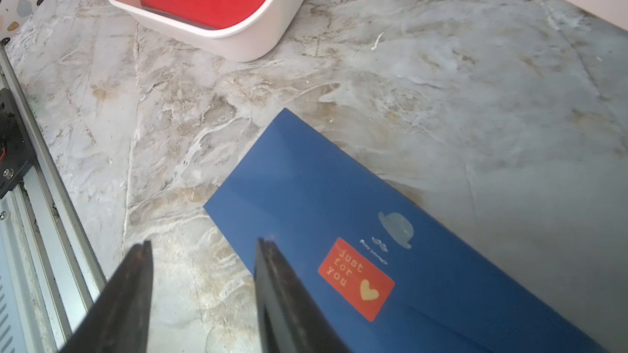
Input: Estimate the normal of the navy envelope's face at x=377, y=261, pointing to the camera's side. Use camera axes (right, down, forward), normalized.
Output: x=-0.15, y=-0.22, z=-0.96
